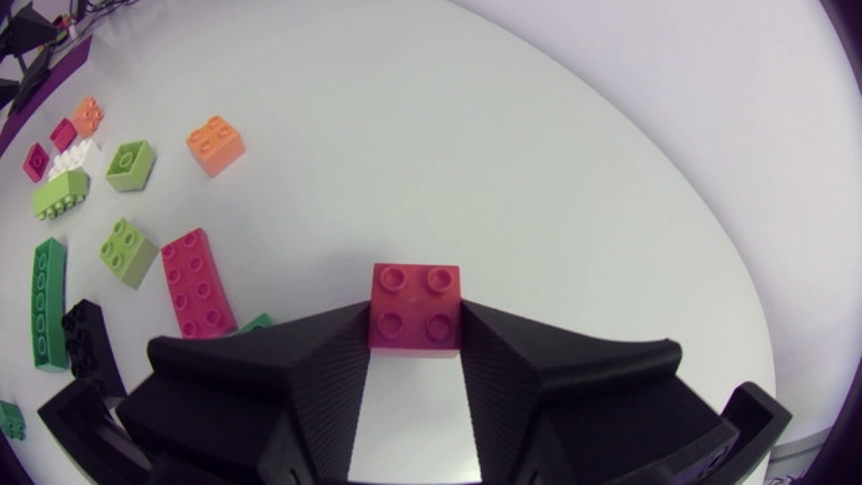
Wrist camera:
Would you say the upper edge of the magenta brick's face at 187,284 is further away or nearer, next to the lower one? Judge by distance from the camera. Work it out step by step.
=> Normal (right, down, forward): [0.25, -0.46, -0.85]
Result: further away
